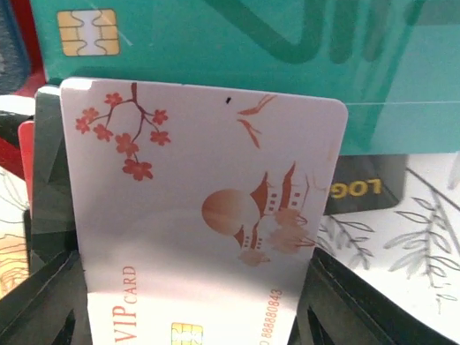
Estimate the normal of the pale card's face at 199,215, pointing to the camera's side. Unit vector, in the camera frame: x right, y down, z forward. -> (0.04, 0.53, -0.84)
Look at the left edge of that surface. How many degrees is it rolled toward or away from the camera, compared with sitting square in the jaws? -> Away from the camera by 2 degrees.
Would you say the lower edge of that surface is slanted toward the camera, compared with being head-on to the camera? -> Nope.
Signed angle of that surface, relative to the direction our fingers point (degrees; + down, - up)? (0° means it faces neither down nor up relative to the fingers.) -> 2
